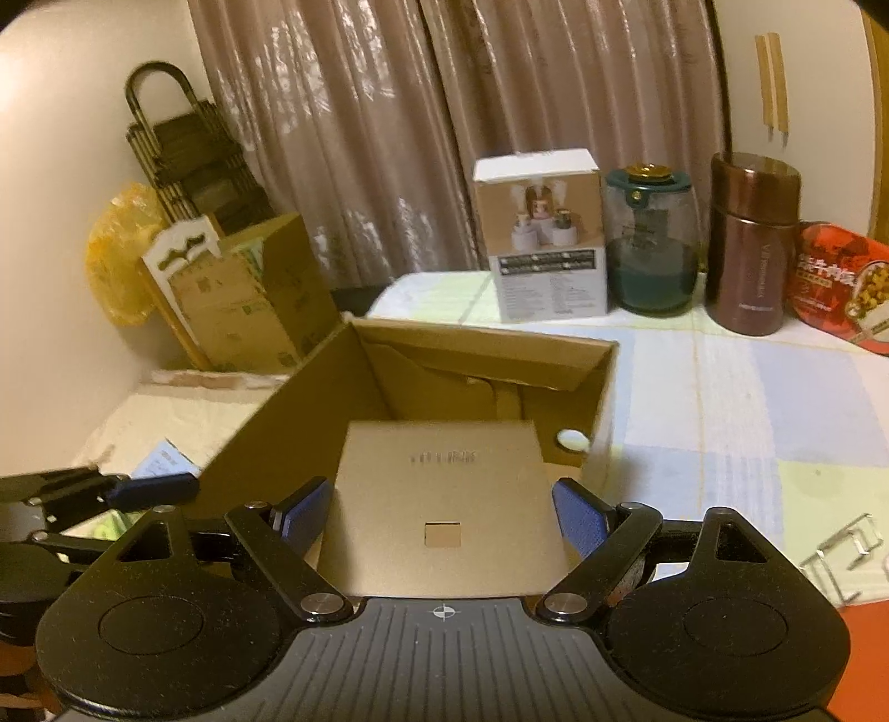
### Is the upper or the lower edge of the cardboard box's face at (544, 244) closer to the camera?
The upper edge

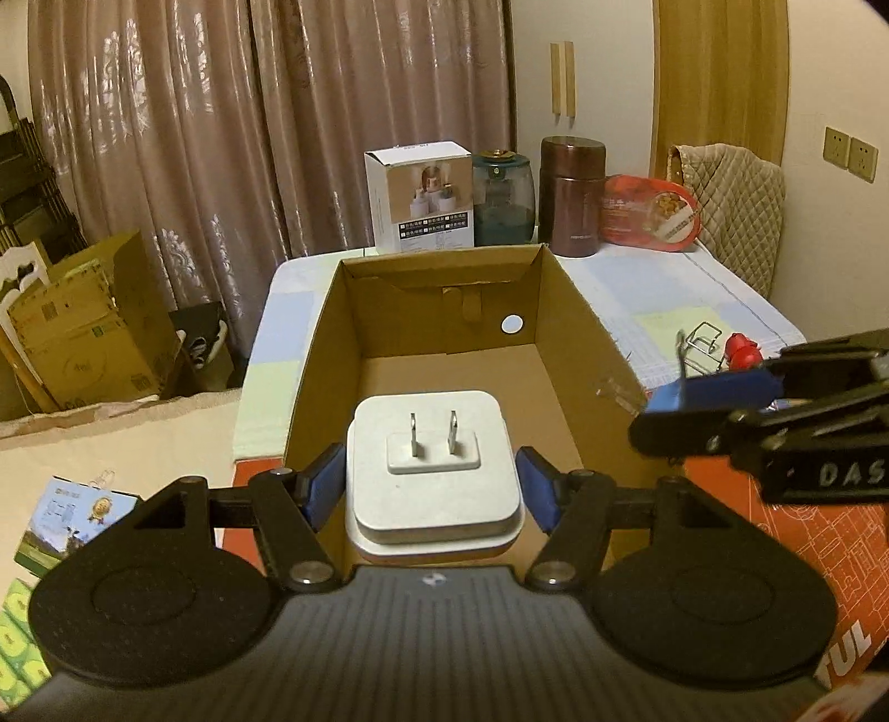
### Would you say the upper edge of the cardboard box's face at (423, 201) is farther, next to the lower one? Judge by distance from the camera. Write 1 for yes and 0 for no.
0

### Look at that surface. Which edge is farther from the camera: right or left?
The right edge

